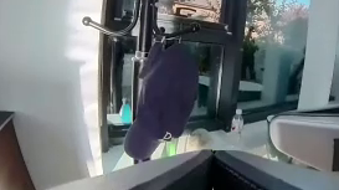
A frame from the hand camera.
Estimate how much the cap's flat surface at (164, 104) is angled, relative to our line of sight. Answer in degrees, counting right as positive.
7
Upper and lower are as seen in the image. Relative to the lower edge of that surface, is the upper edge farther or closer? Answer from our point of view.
closer
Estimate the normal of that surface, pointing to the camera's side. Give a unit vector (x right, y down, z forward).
[0.14, 0.37, -0.92]
